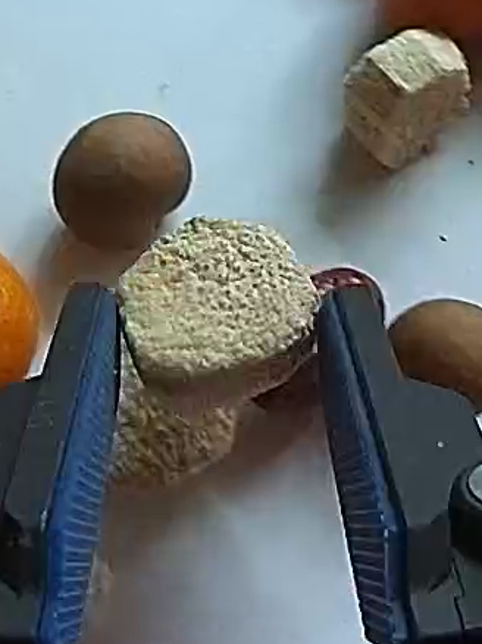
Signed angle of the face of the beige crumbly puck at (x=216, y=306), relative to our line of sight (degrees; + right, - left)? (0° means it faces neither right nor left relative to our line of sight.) -1
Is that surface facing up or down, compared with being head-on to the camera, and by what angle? 28° up
